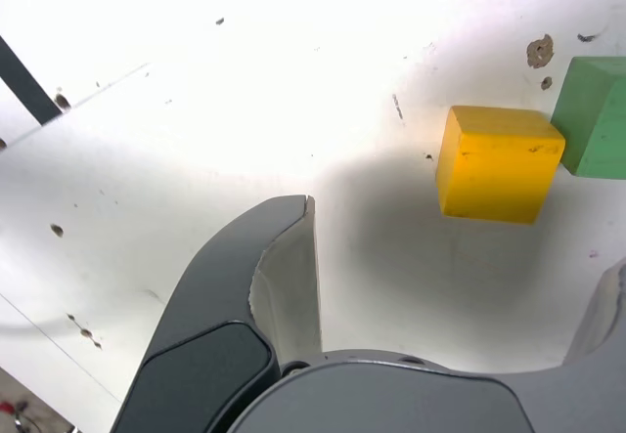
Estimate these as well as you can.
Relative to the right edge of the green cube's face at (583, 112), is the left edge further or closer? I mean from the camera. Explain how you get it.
Normal (right, down, forward): x=-0.99, y=-0.09, z=0.14
Result: further

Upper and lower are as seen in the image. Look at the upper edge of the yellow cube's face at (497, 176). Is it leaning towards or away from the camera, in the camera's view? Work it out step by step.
Normal (right, down, forward): x=-0.17, y=0.50, z=-0.85
Result: towards

